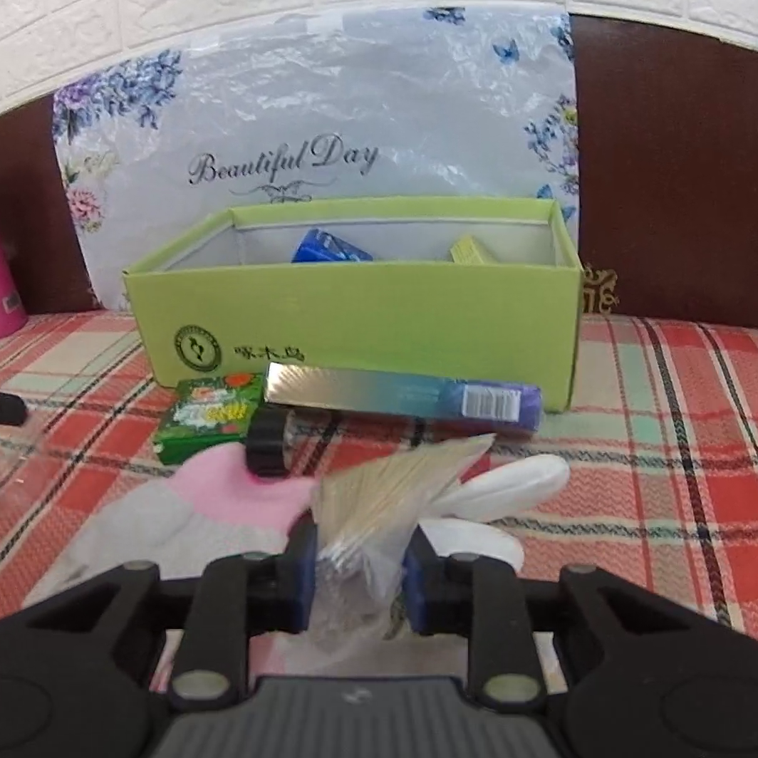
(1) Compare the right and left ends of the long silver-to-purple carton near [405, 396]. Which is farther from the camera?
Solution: left
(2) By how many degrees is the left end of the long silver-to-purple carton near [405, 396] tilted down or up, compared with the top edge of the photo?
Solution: up by 6°
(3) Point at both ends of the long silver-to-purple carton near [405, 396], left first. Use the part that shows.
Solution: [266, 381] and [543, 412]
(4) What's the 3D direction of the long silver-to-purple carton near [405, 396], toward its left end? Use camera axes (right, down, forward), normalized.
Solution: [-0.96, -0.10, 0.26]
